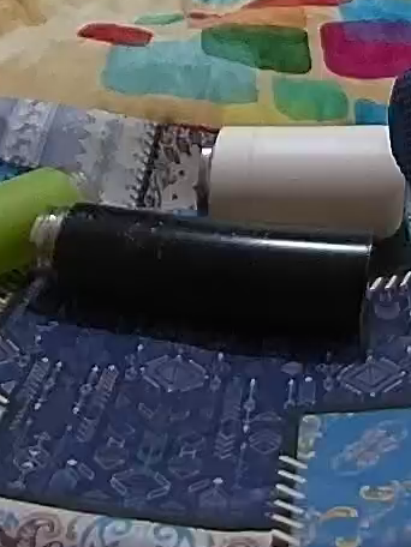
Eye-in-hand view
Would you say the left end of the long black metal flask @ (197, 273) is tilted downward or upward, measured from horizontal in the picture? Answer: Up
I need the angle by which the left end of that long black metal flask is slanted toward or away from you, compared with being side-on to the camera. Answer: 11° away
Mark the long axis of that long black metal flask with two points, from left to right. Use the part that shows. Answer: (30, 237) and (365, 296)
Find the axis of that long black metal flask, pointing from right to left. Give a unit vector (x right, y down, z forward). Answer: (-0.97, -0.19, 0.18)
